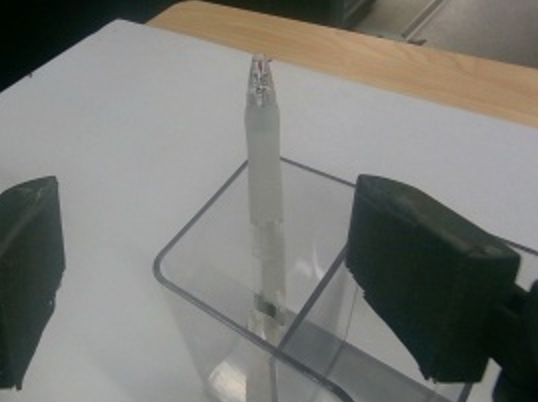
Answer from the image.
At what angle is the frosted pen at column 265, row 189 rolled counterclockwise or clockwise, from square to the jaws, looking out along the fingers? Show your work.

Ends: upper column 259, row 54; lower column 270, row 322
Axis, lower to upper (right, down, forward): x=-0.04, y=-0.96, z=-0.28
Fingers: x=-0.20, y=-0.29, z=0.93
Result: counterclockwise by 6°

